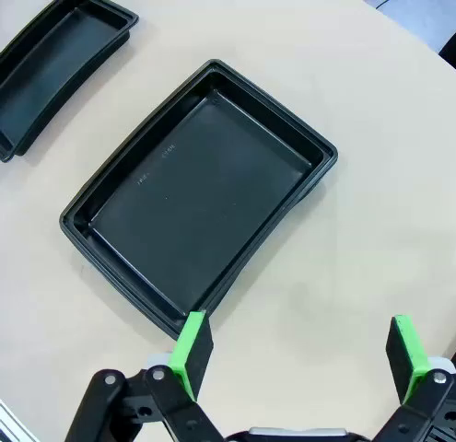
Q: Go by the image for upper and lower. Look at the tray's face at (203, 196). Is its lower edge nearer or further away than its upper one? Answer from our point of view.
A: nearer
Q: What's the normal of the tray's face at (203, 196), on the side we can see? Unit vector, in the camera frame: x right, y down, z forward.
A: x=-0.03, y=-0.17, z=-0.98
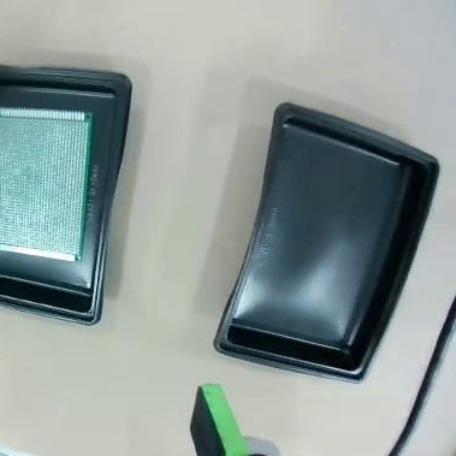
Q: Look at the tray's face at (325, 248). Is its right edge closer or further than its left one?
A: further
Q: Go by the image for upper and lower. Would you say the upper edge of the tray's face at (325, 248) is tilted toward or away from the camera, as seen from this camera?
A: toward the camera
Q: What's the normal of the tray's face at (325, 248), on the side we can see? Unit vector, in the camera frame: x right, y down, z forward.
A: x=0.09, y=0.24, z=-0.97
